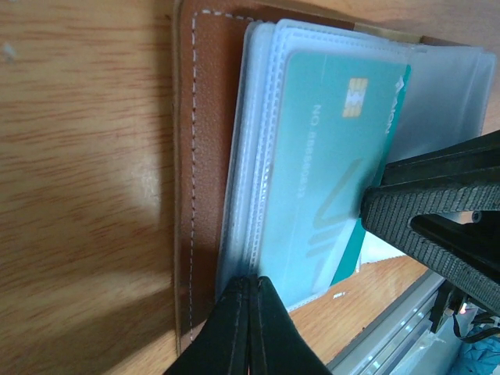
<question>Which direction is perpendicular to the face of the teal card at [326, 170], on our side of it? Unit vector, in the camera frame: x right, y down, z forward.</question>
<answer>[0.58, 0.38, -0.72]</answer>
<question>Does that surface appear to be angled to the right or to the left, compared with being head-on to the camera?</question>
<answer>to the right</answer>
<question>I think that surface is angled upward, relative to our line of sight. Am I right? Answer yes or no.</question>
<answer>no</answer>
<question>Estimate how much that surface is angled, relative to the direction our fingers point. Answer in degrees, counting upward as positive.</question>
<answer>-1</answer>
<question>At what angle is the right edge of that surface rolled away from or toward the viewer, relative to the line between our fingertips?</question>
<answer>away from the viewer by 36 degrees</answer>
